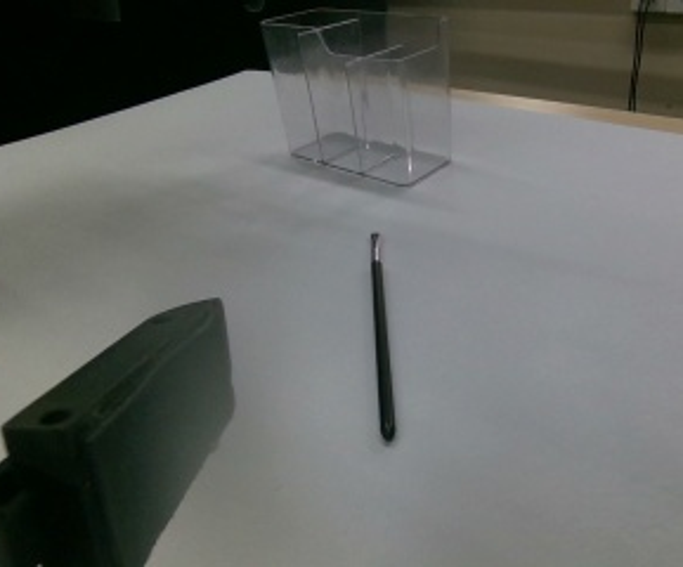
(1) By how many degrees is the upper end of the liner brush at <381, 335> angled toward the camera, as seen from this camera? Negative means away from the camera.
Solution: -52
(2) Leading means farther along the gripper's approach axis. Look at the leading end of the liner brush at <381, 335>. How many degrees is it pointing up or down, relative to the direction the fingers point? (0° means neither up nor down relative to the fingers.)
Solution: 17° up.
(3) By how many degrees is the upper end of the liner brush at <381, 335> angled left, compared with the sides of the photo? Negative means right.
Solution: 4
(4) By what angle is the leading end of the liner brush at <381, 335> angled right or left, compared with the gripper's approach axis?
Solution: 7° left.
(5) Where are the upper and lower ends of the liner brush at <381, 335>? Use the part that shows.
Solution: <374, 232> and <389, 442>
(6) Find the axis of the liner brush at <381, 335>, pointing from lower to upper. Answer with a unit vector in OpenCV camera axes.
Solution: (0.02, -0.58, 0.82)
